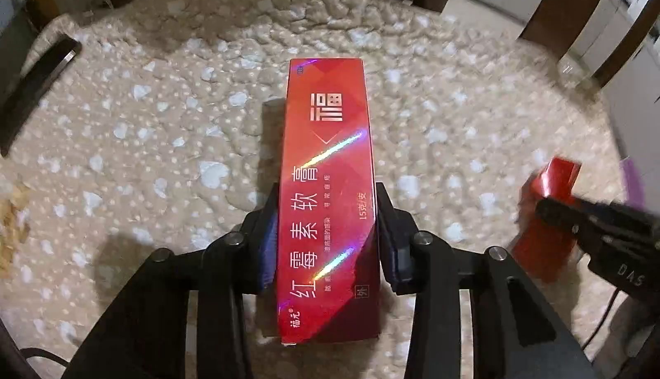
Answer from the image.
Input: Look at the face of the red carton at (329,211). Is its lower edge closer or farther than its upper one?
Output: Closer.
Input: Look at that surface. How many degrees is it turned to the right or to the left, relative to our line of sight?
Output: 2° to the right.
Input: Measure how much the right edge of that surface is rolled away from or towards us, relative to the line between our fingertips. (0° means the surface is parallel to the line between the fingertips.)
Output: 1° away from us.
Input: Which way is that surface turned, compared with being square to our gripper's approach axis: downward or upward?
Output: Upward.
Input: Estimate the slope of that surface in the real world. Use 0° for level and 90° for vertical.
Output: 7°.
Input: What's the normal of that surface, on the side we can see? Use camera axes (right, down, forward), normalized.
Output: [0.03, -0.24, -0.97]
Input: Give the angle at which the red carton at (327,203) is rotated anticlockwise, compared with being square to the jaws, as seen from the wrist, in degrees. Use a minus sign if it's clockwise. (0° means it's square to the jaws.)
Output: 0
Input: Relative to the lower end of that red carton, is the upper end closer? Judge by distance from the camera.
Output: No.
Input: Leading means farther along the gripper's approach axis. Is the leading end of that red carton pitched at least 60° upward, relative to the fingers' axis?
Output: No.
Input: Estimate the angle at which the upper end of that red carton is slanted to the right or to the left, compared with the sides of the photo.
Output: 0°.
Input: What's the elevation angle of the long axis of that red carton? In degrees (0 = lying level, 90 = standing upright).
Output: 5°.
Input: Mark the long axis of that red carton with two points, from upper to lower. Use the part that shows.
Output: (327,58) and (328,345)
